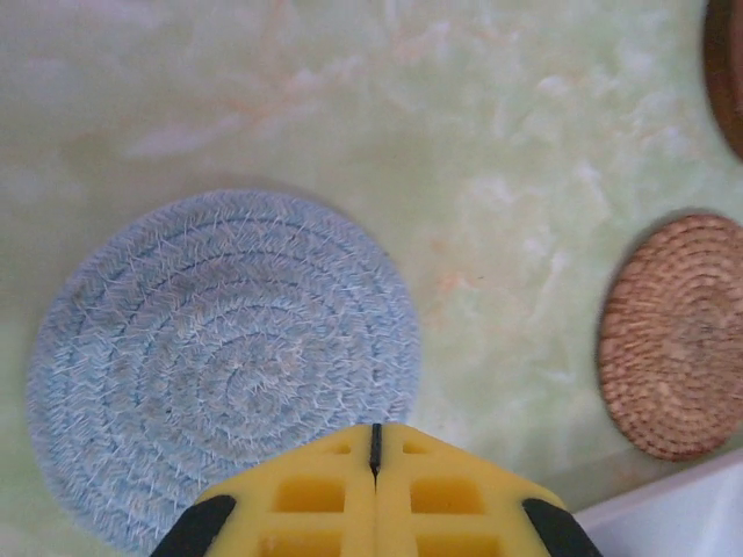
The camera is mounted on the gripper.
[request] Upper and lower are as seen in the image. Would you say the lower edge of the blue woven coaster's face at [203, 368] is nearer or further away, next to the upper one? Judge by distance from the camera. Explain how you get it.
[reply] Normal (right, down, forward): x=0.34, y=0.09, z=-0.94
Result: Further away.
